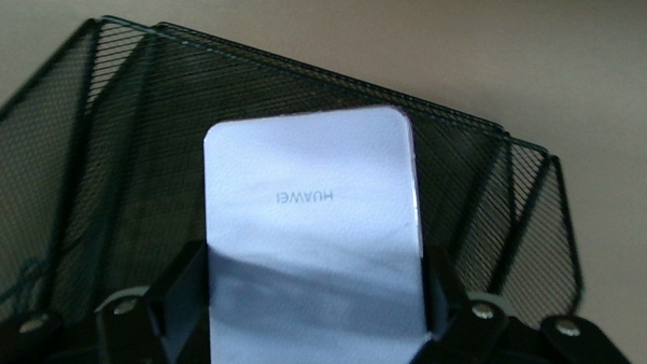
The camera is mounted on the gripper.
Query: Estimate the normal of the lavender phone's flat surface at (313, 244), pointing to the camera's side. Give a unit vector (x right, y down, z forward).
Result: (-0.14, 0.01, -0.99)
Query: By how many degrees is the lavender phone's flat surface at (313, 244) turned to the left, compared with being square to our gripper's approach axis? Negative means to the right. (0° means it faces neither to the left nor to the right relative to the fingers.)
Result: 5
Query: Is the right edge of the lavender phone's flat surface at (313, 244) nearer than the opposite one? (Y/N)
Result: Y
